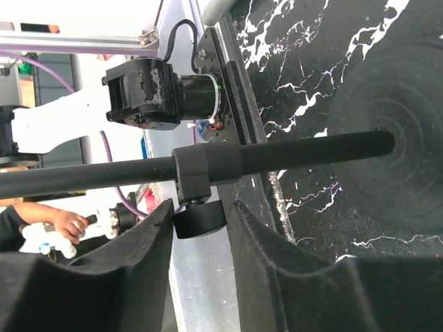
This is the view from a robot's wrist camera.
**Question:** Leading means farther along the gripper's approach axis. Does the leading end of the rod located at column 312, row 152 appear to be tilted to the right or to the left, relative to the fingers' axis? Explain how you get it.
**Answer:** Ends: right column 394, row 140; left column 241, row 162
Axis, left to right (right, down, forward): (0.92, -0.13, 0.36)
Fingers: (-0.03, -0.76, 0.65)
Result: to the right

